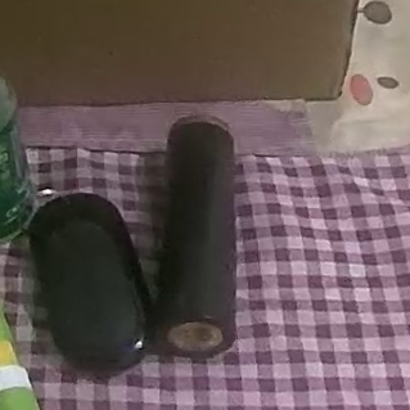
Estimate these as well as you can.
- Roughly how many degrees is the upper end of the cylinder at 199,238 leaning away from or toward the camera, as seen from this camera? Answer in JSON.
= {"direction": "away", "degrees": 37}
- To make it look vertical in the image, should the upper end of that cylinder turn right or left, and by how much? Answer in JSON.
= {"turn": "left", "degrees": 1}
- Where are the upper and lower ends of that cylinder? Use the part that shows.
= 201,118 and 195,358
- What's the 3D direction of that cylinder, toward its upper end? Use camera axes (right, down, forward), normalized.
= [0.01, -0.78, 0.62]
